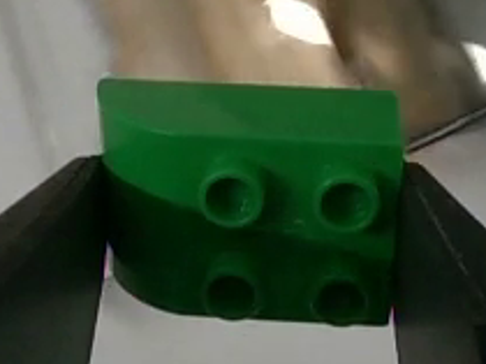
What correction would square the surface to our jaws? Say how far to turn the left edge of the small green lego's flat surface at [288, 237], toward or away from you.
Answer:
Turn it 3 degrees toward me.
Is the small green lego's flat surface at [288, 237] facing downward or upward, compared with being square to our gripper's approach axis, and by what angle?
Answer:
30 degrees upward.
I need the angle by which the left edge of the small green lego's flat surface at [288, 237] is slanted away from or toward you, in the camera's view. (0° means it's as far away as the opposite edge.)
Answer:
4 degrees away from me.
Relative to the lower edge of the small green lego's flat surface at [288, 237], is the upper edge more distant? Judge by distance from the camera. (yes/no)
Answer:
No.
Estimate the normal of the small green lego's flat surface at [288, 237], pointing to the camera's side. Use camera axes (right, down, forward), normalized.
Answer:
(-0.11, 0.46, -0.88)
